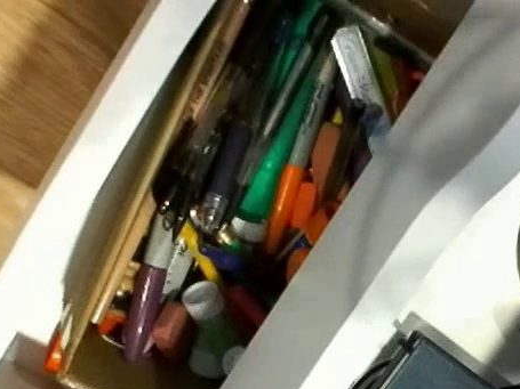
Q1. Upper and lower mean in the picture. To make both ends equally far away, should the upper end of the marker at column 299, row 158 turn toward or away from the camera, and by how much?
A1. 0 degrees

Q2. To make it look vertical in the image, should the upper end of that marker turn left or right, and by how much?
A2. Turn it left by 18 degrees

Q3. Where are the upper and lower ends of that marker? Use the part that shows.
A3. column 332, row 57 and column 267, row 253

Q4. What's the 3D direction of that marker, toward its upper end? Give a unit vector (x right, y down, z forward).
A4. [0.33, -0.94, -0.05]

